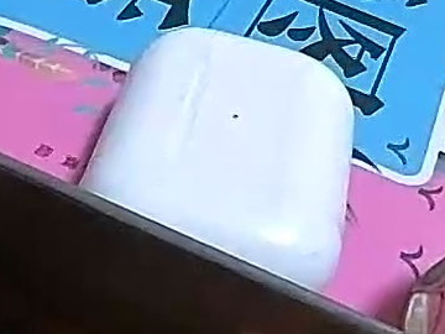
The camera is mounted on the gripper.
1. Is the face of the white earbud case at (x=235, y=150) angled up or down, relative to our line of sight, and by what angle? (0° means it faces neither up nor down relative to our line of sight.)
up by 44°
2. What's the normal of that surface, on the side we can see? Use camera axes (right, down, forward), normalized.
x=0.16, y=-0.66, z=-0.73
